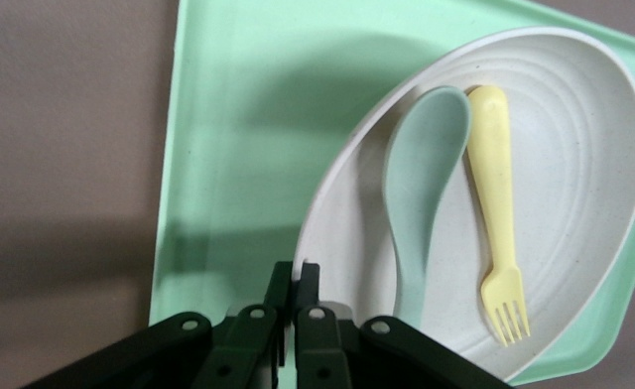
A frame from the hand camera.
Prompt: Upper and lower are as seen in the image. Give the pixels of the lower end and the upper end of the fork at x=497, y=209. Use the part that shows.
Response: x=510, y=346 and x=484, y=86

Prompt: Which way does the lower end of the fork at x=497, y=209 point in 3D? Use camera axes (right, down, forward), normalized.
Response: x=0.26, y=0.84, z=0.47

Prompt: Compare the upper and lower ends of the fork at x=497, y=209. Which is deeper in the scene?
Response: The lower end

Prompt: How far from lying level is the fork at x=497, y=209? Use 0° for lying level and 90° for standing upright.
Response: 5°

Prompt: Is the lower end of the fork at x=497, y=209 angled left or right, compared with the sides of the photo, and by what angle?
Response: 6° right

